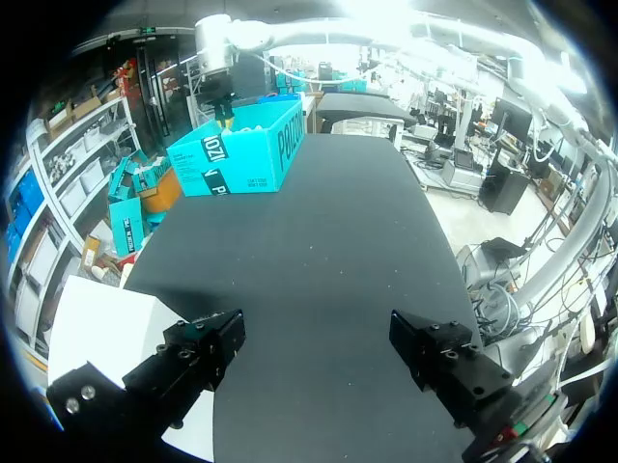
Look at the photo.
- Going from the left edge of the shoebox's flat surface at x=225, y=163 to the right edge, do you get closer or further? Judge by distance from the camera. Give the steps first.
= Normal (right, down, forward): [-0.10, 0.72, -0.69]
Result: Closer.
